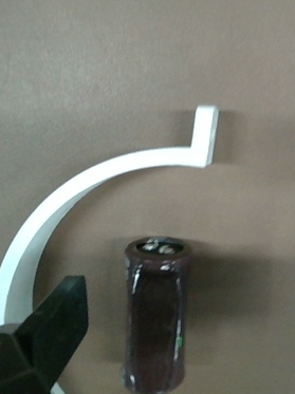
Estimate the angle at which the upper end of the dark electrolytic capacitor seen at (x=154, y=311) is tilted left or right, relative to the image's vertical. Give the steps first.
Ends: upper (x=156, y=238); lower (x=153, y=393)
Result: 1° right
